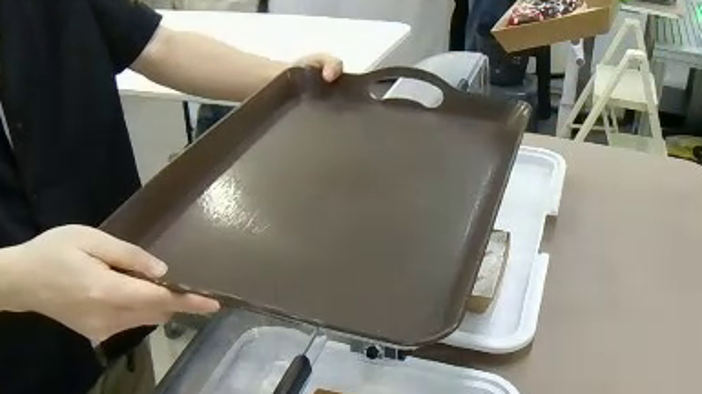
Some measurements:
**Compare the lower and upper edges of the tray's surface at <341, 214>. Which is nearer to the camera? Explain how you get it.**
Normal (right, down, forward): x=-0.01, y=-0.82, z=-0.58
Result: lower

